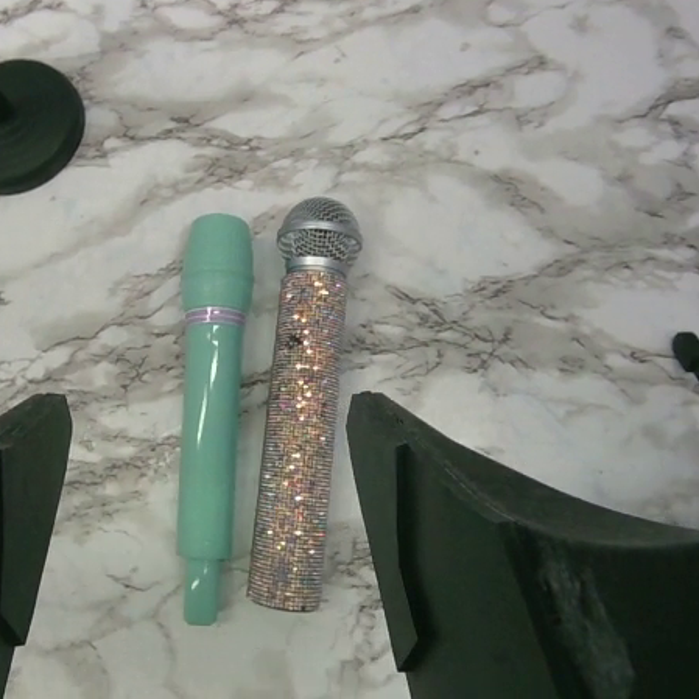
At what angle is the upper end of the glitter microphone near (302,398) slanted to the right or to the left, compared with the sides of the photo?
5 degrees to the right
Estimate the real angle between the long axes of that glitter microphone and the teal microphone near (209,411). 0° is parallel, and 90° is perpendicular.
4 degrees
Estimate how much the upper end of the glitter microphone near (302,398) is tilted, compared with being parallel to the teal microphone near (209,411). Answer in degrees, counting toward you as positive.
0
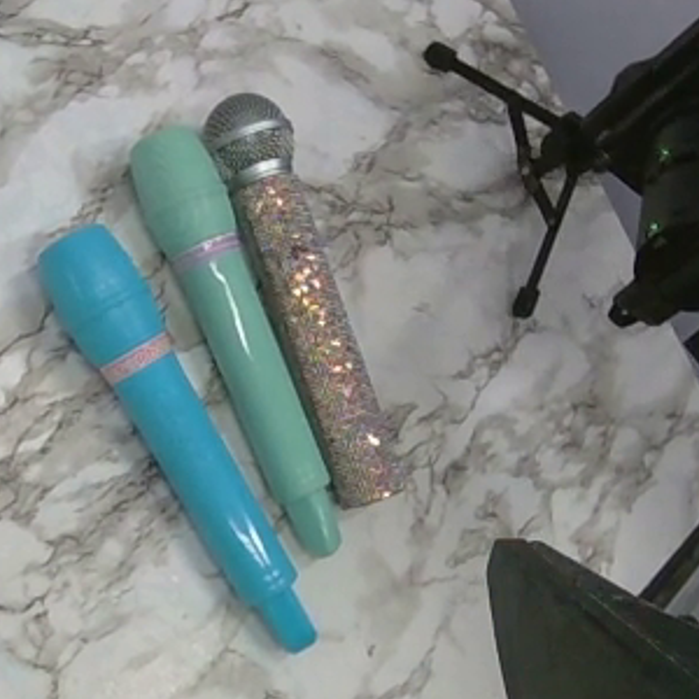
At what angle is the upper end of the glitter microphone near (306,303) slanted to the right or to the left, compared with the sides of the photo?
20 degrees to the left
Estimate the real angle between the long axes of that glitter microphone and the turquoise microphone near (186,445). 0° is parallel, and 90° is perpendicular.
12 degrees
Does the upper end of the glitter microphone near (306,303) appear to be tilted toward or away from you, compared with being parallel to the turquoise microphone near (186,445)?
away from me
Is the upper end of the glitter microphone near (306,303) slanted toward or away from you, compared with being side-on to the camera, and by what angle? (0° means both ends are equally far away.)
4 degrees away from me
